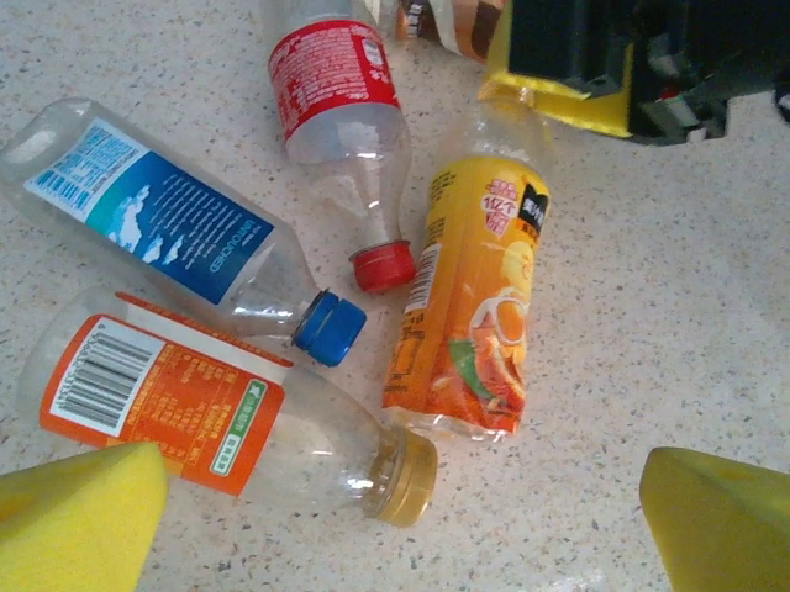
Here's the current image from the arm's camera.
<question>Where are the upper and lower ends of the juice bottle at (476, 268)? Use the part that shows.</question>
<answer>(506, 92) and (448, 434)</answer>
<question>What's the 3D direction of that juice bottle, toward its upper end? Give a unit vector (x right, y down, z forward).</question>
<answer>x=0.21, y=-0.92, z=0.33</answer>
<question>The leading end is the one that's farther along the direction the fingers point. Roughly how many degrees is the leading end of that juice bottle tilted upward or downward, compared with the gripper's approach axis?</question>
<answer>Upward by 43°</answer>
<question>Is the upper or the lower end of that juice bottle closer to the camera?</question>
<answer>The lower end</answer>
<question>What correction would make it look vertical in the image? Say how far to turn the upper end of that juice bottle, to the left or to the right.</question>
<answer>Turn it to the left by 10°</answer>
